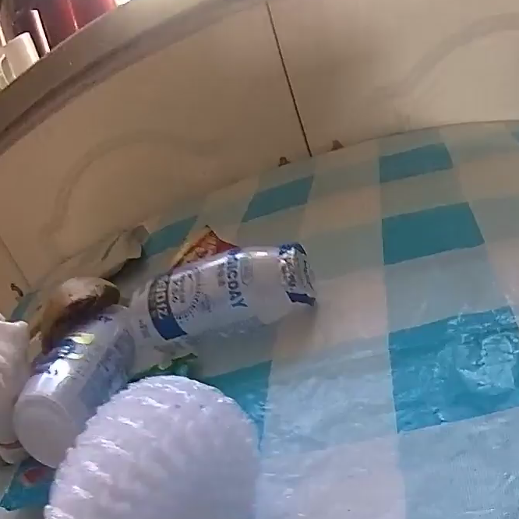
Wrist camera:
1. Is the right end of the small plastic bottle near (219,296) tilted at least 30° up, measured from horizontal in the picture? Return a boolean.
false
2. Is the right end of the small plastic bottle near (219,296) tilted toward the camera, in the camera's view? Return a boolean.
true
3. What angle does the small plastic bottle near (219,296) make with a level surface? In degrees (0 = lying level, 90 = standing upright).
2°
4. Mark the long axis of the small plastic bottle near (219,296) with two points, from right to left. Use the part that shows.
(310,270) and (130,325)
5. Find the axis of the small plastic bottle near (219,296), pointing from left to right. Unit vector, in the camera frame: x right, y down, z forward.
x=0.93, y=-0.24, z=-0.28
